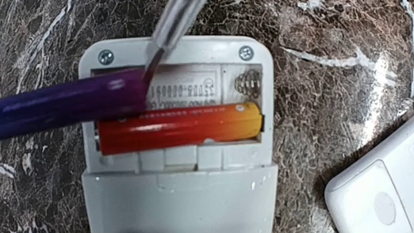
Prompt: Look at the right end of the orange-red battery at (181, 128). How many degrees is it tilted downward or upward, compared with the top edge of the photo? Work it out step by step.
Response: Ends: right (262, 118); left (99, 139)
Result: up by 7°

